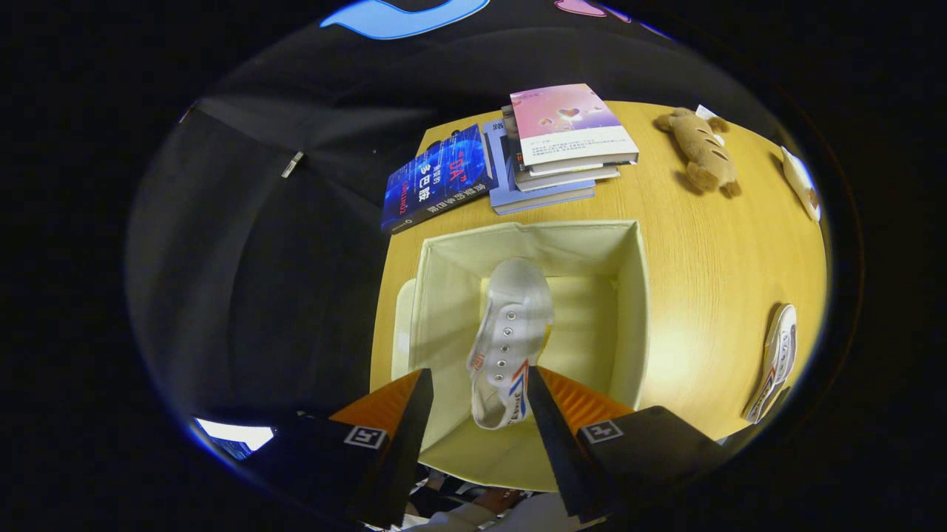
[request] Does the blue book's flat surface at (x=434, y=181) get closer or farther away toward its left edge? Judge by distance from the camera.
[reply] farther away
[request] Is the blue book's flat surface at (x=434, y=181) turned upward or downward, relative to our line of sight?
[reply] upward
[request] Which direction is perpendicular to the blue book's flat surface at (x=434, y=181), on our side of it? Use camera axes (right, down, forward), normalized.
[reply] (-0.58, -0.17, -0.80)
